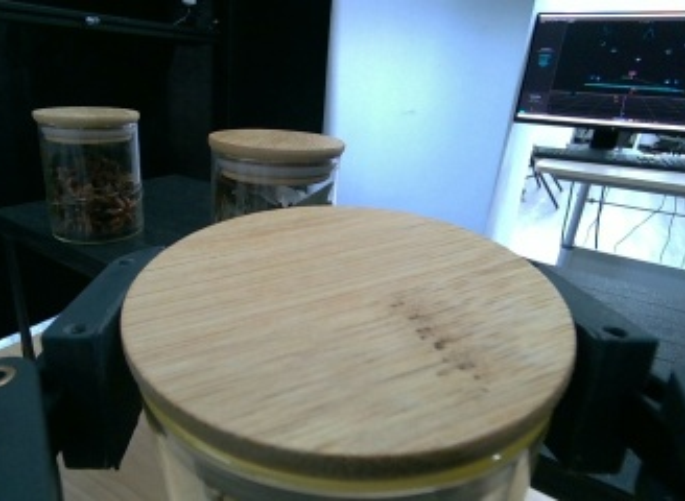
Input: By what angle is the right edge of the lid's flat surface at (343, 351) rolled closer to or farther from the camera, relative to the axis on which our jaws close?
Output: closer by 1°
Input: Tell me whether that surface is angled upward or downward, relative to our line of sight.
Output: up
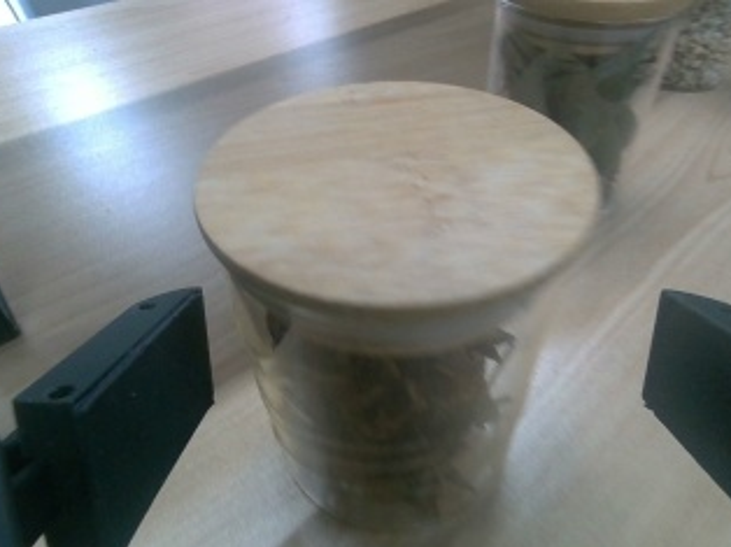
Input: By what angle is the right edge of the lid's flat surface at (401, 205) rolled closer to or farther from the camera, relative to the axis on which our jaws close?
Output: closer by 1°
